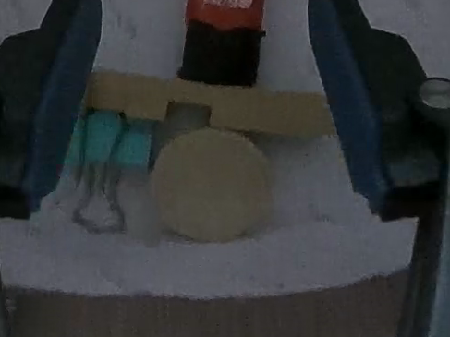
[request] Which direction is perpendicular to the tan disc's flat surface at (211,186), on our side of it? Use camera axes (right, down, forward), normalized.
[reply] (0.08, 0.20, -0.98)
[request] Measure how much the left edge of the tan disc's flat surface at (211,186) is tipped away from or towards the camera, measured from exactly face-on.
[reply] Towards by 4 degrees
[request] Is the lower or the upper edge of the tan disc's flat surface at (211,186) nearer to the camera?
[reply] Upper
